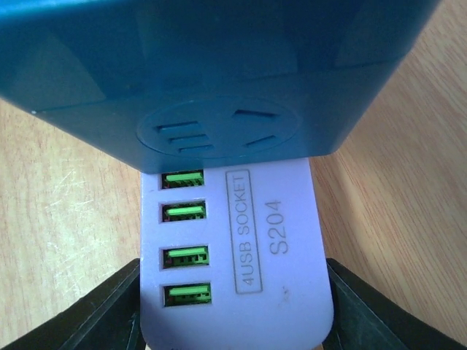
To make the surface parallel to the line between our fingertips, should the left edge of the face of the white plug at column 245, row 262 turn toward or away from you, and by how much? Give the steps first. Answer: Normal (right, down, forward): x=-0.06, y=-0.25, z=-0.97
Line between the fingertips: x=1.00, y=0.00, z=0.00
Result: Turn it 3 degrees toward me.
